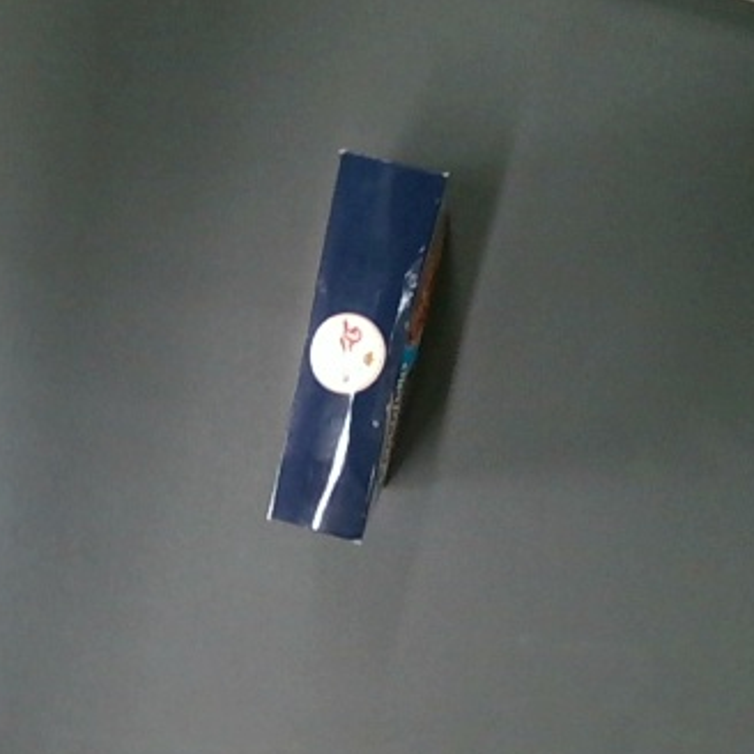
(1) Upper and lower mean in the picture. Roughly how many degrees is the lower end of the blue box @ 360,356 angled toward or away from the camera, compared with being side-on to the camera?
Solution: 7 degrees away.
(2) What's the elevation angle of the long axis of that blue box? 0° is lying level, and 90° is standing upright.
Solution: 2 degrees.
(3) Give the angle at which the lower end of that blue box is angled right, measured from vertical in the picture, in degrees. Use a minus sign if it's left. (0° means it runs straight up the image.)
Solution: -12
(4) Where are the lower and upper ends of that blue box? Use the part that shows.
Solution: 322,533 and 401,164
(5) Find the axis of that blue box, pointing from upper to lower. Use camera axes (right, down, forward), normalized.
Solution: x=-0.21, y=0.97, z=0.13
